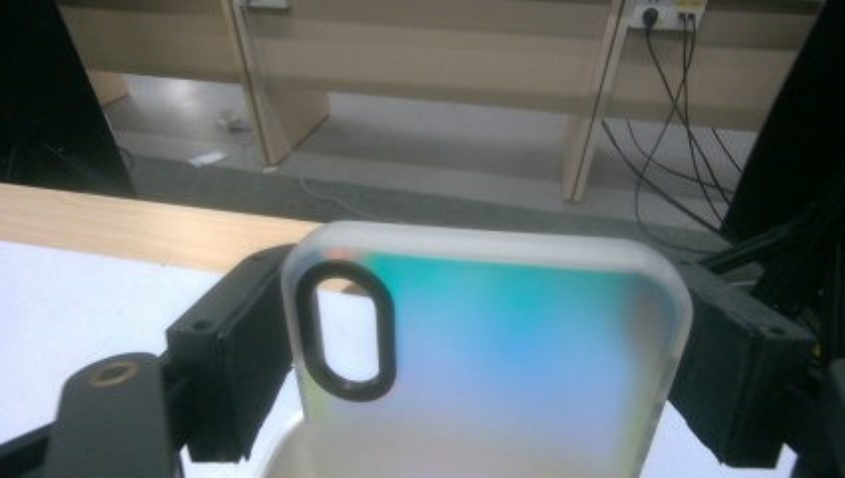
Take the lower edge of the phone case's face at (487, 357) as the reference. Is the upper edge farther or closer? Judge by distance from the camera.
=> closer
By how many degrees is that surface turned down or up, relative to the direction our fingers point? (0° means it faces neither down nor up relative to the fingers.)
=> down by 4°
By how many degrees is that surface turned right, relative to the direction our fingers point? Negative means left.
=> -5
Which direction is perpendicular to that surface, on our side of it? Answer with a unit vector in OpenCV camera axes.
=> [-0.09, 0.38, -0.92]
